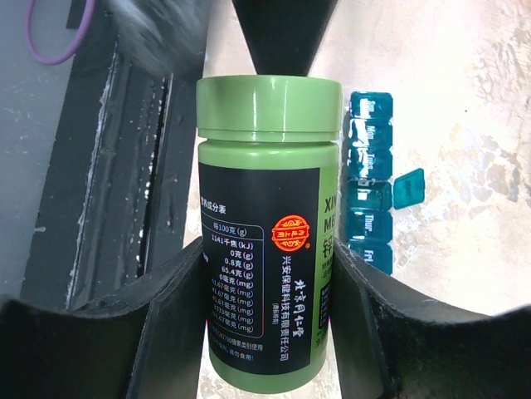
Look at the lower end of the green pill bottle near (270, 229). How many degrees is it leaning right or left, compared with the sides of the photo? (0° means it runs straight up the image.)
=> 0°
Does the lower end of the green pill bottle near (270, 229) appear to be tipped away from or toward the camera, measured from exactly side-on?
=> Away
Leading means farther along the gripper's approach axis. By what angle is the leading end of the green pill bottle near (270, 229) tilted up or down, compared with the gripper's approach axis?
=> Up by 55°
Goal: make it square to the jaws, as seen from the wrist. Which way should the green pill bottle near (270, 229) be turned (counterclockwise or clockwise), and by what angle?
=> Turn it counterclockwise by 1°
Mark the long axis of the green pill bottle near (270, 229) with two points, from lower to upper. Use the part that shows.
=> (268, 393) and (271, 75)
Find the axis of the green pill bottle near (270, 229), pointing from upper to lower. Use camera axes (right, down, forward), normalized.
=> (0.00, 0.97, 0.24)
